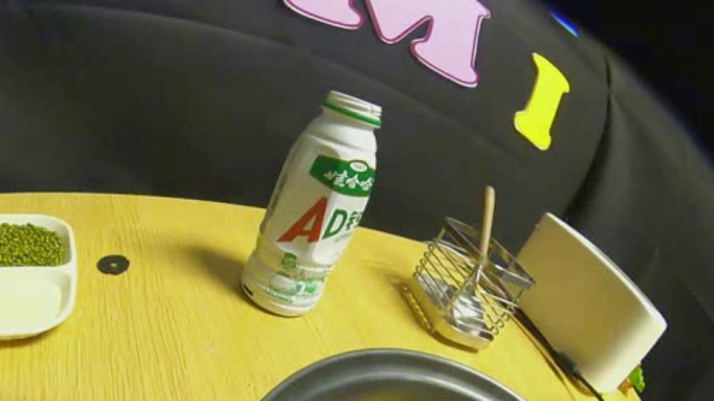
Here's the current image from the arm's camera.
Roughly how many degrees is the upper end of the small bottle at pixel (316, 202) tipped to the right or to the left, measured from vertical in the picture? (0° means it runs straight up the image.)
20 degrees right

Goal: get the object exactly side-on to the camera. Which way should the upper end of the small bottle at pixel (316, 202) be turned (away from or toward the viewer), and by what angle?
turn it 12 degrees away from the viewer

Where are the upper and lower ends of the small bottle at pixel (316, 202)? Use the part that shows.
(351, 96) and (272, 311)

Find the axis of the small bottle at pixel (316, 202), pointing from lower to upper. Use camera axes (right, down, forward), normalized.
(0.37, -0.91, -0.16)

